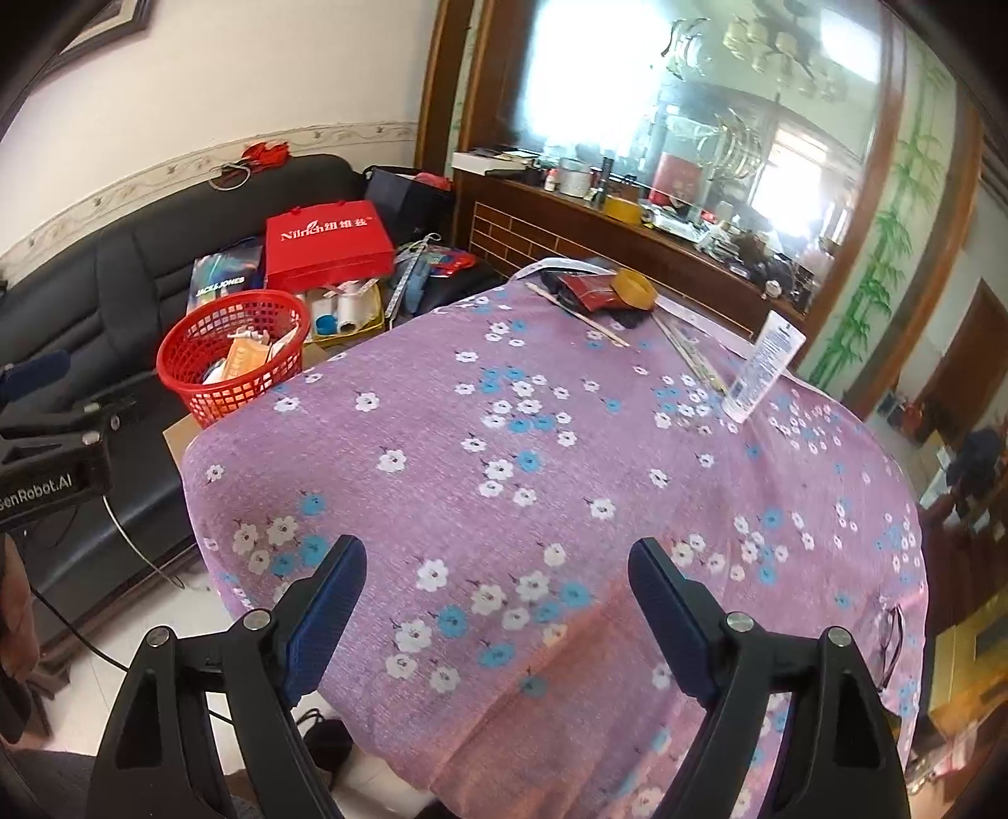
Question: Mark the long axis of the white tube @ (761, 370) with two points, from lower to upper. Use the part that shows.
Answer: (729, 417) and (790, 322)

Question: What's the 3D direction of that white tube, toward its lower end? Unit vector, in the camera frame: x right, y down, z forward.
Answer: x=-0.26, y=0.75, z=0.61

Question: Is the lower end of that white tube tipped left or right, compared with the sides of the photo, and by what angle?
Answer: 33° left.

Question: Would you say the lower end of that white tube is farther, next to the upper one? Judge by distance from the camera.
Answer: Yes.

